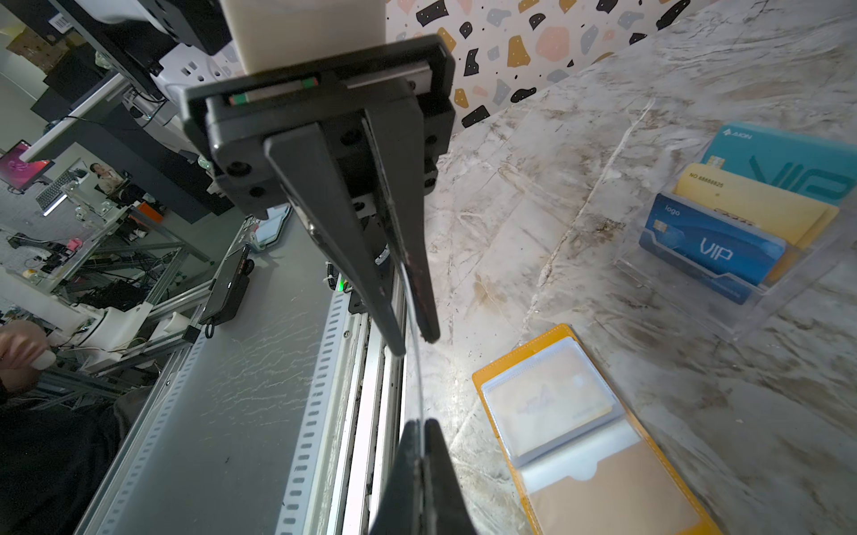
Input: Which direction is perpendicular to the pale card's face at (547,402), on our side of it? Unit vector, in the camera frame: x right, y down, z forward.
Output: (-0.46, -0.56, -0.69)
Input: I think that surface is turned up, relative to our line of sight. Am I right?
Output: Yes
